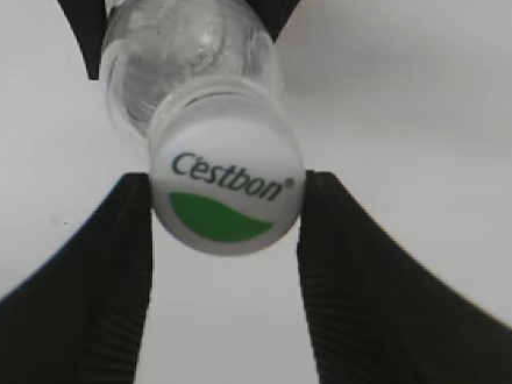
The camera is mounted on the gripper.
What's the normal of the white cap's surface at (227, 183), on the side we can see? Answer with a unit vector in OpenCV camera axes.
(0.04, 0.42, -0.90)
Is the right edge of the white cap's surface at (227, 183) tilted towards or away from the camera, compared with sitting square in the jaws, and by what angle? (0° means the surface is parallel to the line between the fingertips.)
towards by 2°
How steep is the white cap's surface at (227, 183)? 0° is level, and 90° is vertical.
11°
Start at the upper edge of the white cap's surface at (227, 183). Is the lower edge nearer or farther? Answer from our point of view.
farther
